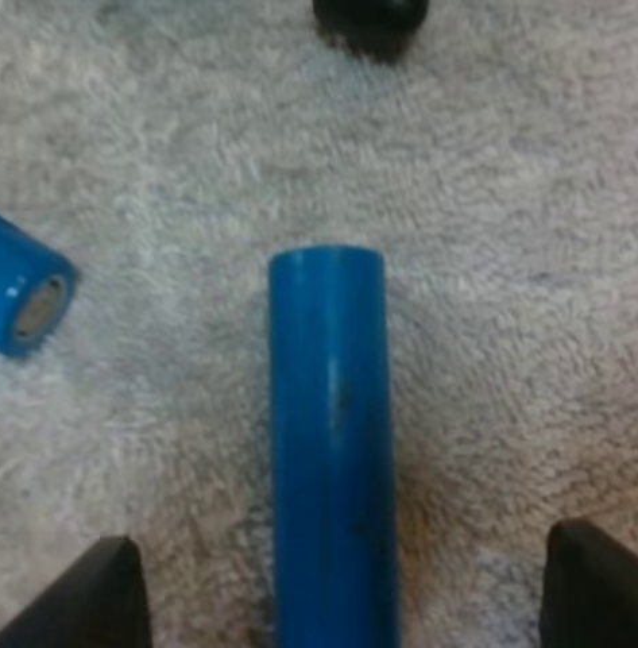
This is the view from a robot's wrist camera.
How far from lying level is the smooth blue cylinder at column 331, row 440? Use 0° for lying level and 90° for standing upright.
0 deg
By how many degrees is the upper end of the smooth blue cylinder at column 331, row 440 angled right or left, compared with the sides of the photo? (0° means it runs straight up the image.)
0 deg
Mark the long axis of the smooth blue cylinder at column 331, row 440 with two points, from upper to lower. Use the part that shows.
column 331, row 247 and column 331, row 647
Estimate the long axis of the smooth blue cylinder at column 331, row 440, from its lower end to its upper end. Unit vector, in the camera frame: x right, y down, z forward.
[0.00, -0.98, 0.19]
